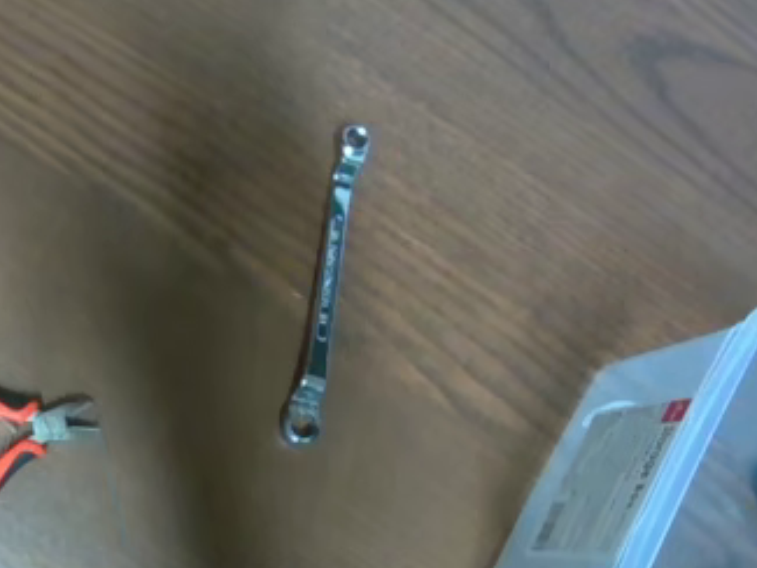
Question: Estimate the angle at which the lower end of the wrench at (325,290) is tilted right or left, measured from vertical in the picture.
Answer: 10 degrees left.

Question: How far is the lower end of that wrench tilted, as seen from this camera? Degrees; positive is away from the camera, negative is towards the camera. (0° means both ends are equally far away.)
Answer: -22

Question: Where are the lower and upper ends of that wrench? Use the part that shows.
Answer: (298,446) and (353,125)

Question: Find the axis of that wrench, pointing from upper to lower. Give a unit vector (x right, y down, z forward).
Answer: [-0.12, 0.92, -0.38]

